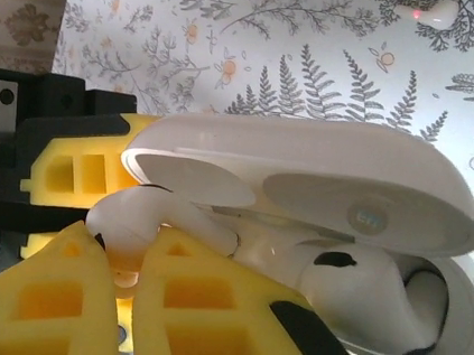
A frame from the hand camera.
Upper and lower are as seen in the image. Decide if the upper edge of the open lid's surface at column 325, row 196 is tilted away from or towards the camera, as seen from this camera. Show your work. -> Normal (right, down, forward): (-0.34, 0.80, -0.49)
Result: towards
